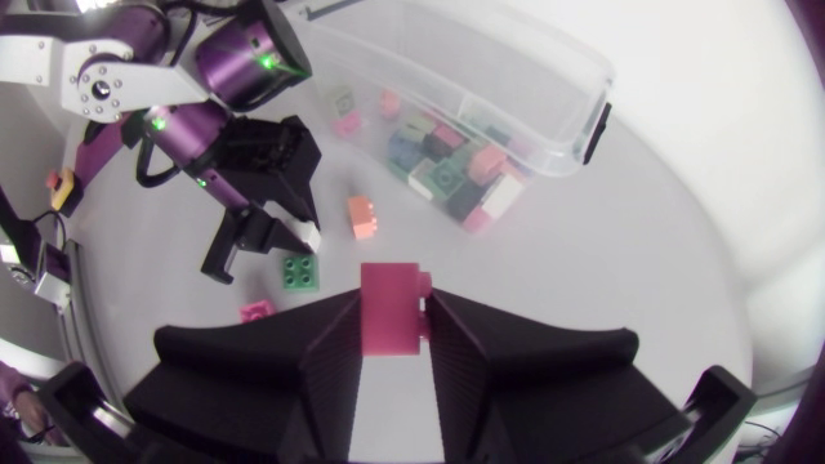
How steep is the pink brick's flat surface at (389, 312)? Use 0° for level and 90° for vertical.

15°

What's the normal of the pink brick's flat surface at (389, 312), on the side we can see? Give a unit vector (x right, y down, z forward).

x=0.03, y=-0.17, z=-0.99

